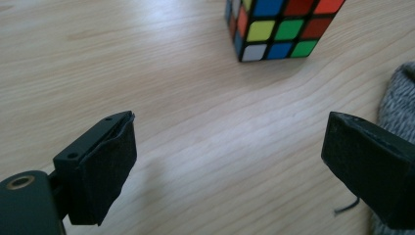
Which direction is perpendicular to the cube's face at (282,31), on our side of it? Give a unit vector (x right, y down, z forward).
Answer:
(0.13, 0.85, -0.50)
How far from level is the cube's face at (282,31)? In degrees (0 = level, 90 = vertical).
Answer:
86 degrees
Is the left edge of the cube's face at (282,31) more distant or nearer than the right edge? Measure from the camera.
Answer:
nearer
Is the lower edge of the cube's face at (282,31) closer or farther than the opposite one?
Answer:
farther
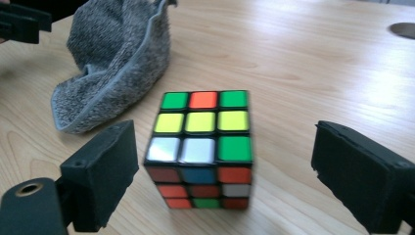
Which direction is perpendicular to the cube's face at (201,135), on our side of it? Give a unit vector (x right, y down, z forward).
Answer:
(-0.10, -0.68, -0.73)
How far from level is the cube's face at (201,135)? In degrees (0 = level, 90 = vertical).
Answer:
0 degrees
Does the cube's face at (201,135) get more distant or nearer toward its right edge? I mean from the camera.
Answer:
nearer
